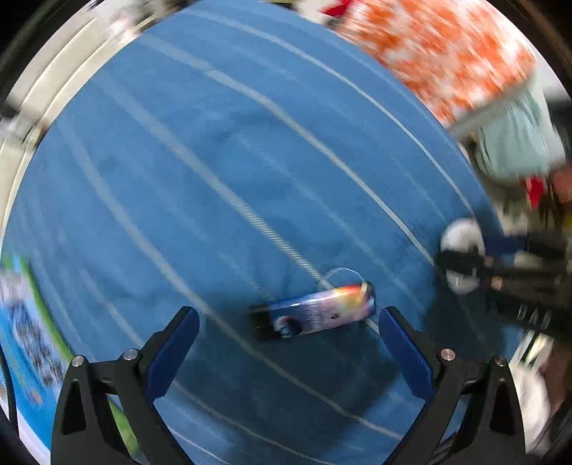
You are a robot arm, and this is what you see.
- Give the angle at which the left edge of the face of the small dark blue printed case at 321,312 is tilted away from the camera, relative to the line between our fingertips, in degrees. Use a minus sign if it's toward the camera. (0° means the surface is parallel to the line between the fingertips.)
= 1
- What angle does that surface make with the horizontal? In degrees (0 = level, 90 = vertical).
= 3°
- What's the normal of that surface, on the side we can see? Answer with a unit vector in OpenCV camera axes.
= [0.00, -0.03, -1.00]
